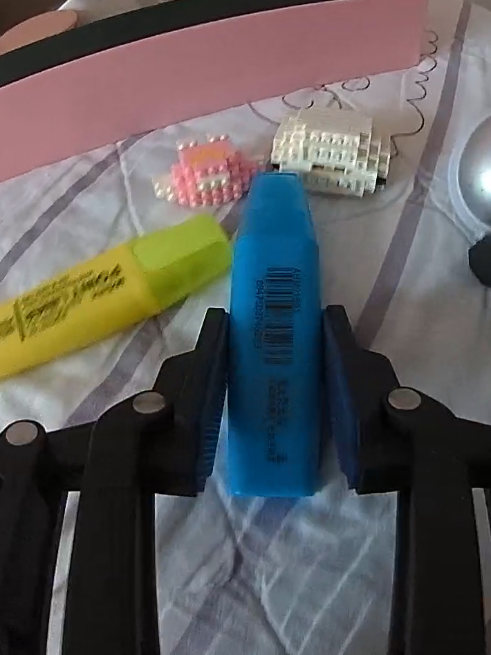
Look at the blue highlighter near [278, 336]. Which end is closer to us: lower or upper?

Lower.

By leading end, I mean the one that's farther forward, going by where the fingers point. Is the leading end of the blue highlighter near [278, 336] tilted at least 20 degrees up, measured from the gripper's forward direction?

Yes.

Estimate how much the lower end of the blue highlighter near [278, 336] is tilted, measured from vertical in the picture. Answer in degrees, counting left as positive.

1

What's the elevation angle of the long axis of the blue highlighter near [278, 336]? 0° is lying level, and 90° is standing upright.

10 degrees.

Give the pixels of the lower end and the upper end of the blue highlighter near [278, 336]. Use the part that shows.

[275, 498] and [279, 172]

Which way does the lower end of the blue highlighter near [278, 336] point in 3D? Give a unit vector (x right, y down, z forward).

[-0.04, 0.96, -0.28]

